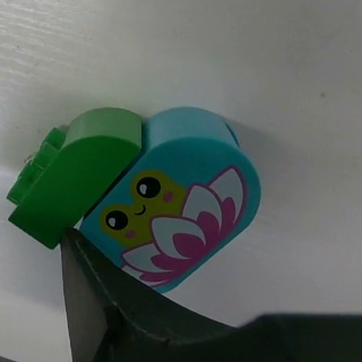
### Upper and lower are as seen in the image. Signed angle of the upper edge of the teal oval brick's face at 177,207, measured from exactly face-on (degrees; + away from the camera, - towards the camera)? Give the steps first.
Normal (right, down, forward): [0.07, 0.42, -0.91]
Result: -28

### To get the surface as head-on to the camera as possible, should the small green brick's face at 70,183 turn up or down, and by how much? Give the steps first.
Normal (right, down, forward): [-0.04, 0.37, -0.93]
Result: turn it up by 23 deg

